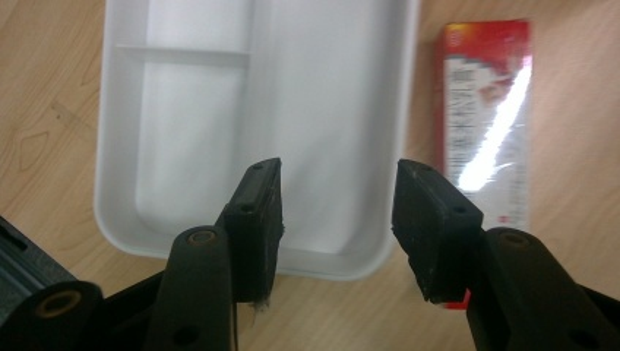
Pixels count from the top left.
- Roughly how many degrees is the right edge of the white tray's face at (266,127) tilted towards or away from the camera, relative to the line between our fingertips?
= 5° towards the camera
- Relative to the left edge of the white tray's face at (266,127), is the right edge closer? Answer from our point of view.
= yes
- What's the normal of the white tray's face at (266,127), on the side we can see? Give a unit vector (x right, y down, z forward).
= x=-0.09, y=0.03, z=-1.00
